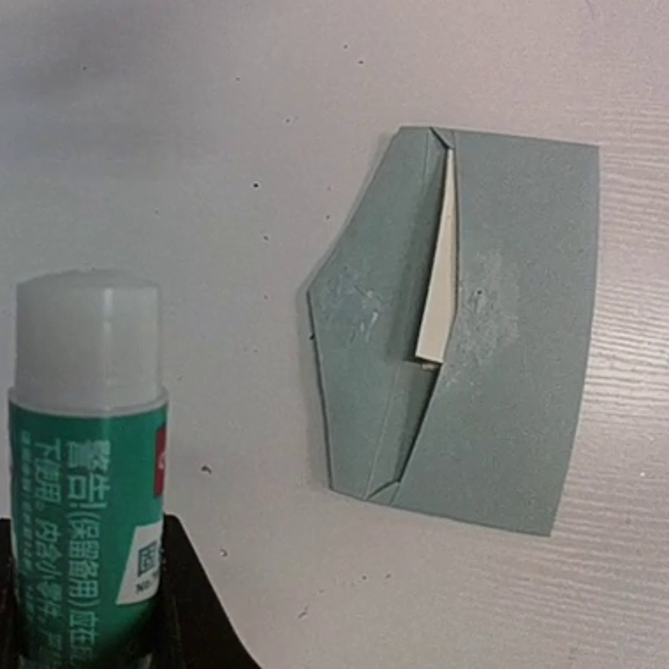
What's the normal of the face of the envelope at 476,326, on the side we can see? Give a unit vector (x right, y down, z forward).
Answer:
[-0.17, -0.13, -0.98]
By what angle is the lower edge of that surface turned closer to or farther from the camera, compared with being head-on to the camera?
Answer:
Closer by 8 deg.
